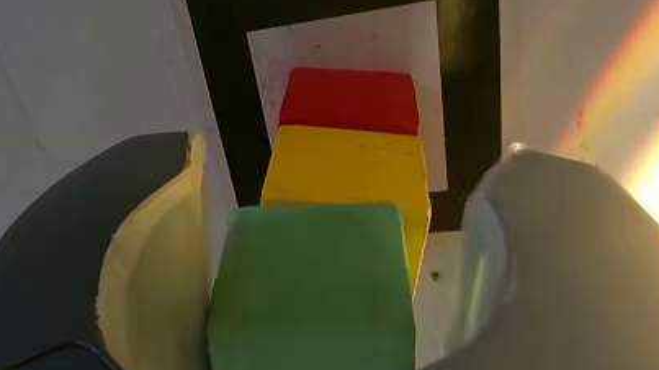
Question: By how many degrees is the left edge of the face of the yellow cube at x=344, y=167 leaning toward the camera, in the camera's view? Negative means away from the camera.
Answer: 5

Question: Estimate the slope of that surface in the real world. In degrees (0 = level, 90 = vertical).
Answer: 78 degrees

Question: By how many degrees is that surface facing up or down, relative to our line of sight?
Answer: 48 degrees up

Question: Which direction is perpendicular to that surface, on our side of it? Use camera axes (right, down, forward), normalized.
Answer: (0.05, -0.73, -0.68)

